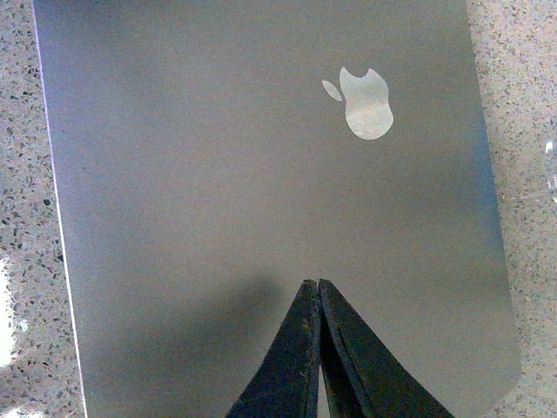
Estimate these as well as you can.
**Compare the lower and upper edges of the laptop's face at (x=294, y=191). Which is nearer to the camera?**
The lower edge

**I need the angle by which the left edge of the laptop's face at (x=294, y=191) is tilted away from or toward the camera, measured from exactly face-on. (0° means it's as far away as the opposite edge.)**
Toward the camera by 35°

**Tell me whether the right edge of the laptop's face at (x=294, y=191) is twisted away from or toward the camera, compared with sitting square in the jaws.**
Away from the camera

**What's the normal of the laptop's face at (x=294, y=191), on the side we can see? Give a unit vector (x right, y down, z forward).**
x=0.53, y=-0.15, z=-0.84

